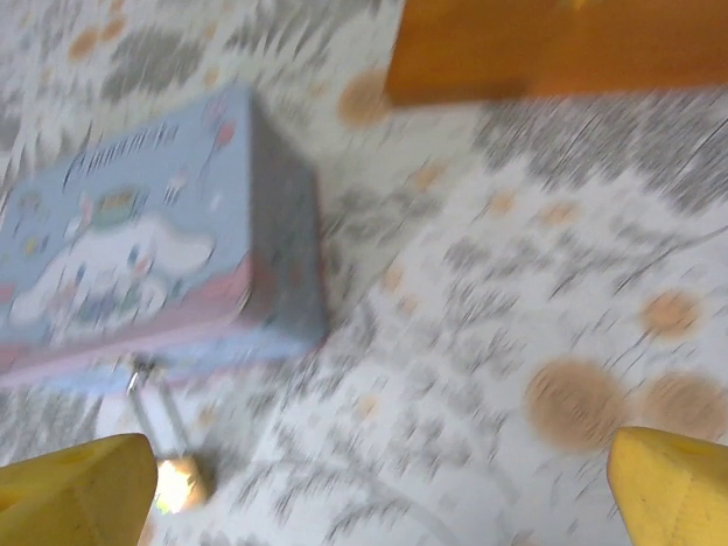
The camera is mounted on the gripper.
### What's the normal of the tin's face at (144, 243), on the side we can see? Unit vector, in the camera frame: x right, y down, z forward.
(-0.39, -0.33, -0.86)

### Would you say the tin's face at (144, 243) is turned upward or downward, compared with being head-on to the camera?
up

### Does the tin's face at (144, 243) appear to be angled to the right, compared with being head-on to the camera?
no

